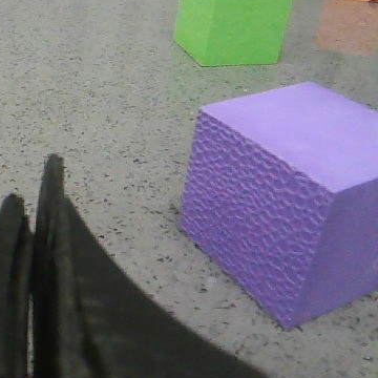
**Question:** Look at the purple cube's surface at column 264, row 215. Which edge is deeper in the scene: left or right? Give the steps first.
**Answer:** Normal (right, down, forward): x=-0.76, y=0.25, z=-0.60
Result: The left edge.

